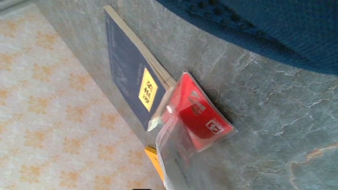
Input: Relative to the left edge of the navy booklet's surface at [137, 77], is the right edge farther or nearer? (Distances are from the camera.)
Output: Nearer.
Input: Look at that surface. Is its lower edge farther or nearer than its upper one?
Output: Farther.
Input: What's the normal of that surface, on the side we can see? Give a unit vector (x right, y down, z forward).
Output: [-0.78, 0.47, -0.41]
